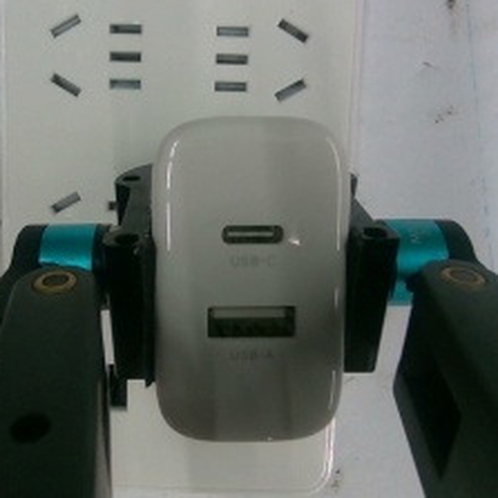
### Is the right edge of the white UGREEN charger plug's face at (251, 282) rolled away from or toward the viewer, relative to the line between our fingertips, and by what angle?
1 degree toward the viewer

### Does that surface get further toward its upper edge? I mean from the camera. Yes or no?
no

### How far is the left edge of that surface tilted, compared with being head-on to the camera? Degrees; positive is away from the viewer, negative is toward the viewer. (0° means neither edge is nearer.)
-6

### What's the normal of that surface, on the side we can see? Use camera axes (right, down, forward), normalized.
[0.10, 0.14, -0.99]

